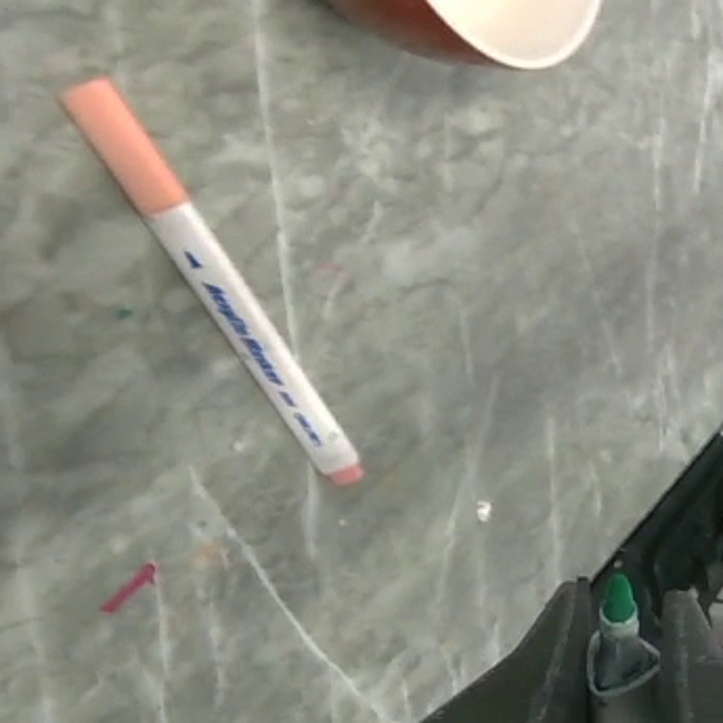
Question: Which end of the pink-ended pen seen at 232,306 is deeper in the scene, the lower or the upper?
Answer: the lower end

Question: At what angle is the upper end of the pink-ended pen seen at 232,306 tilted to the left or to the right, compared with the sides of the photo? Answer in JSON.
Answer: {"direction": "left", "degrees": 34}

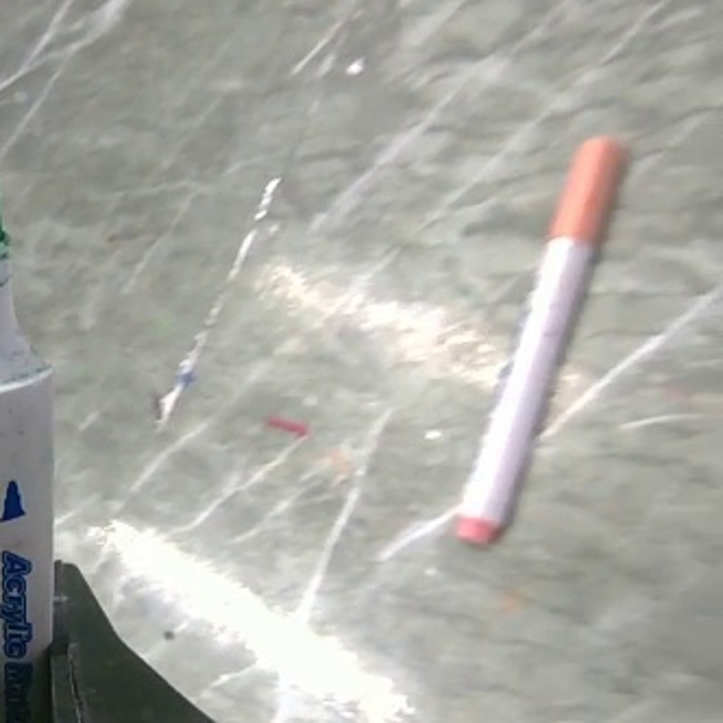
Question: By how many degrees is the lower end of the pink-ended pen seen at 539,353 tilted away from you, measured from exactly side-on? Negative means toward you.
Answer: -12

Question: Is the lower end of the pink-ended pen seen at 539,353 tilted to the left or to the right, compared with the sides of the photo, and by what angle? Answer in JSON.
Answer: {"direction": "left", "degrees": 18}

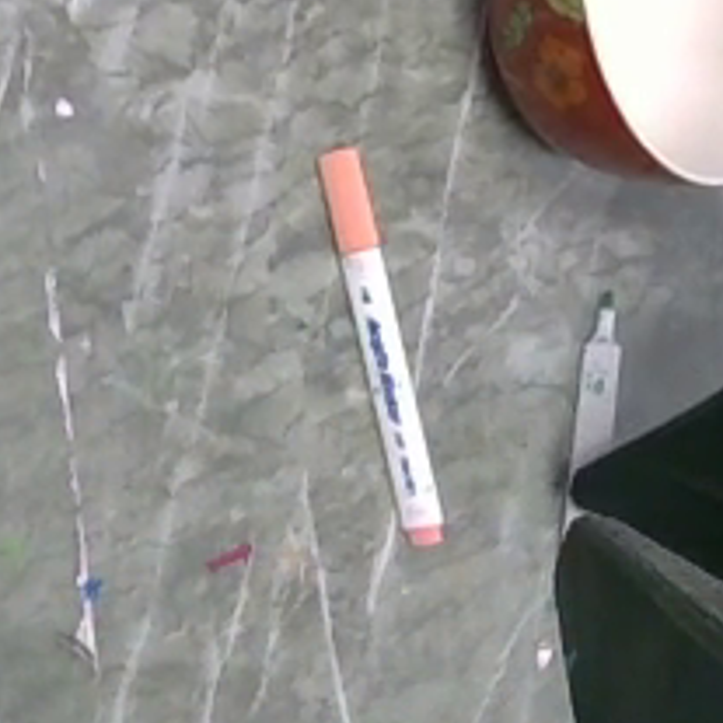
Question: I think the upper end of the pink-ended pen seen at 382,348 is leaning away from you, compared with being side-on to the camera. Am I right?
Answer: nope

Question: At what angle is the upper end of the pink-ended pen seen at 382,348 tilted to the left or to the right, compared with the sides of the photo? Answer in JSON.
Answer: {"direction": "left", "degrees": 13}

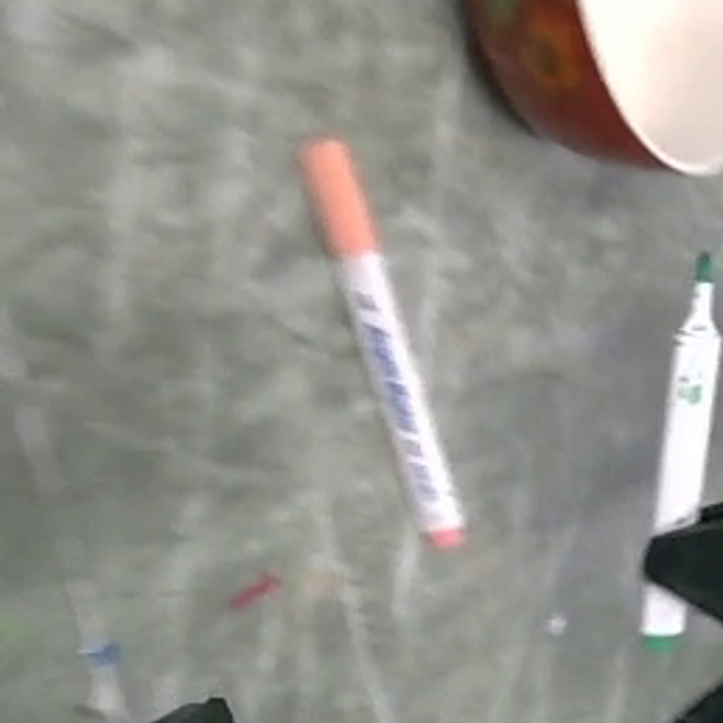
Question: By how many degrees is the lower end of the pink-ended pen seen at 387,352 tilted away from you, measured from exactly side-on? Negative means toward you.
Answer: 12

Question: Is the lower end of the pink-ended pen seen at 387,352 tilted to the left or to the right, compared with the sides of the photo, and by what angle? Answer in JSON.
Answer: {"direction": "right", "degrees": 17}

